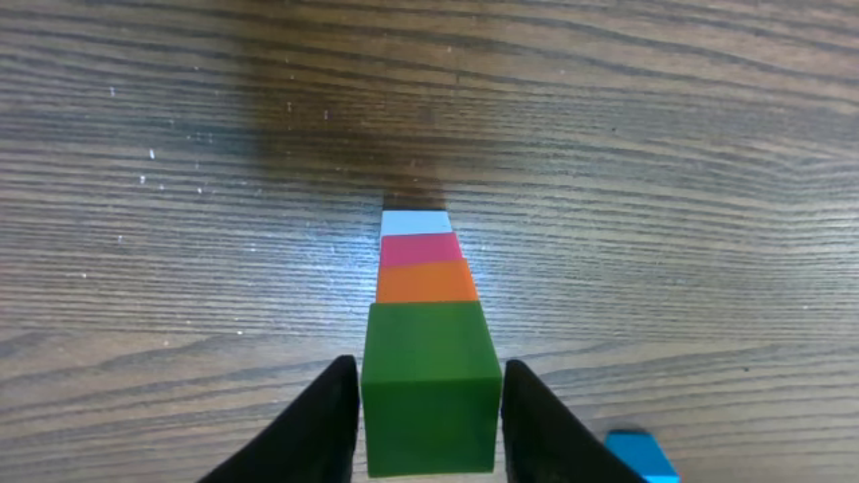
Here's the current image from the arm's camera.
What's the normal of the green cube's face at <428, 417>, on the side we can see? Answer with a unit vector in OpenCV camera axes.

x=0.06, y=0.28, z=-0.96

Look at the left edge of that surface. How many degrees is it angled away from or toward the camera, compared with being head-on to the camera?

4 degrees toward

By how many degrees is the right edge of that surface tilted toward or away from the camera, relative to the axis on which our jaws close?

4 degrees away

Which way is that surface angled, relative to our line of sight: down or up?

down

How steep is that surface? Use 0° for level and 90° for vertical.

6 degrees

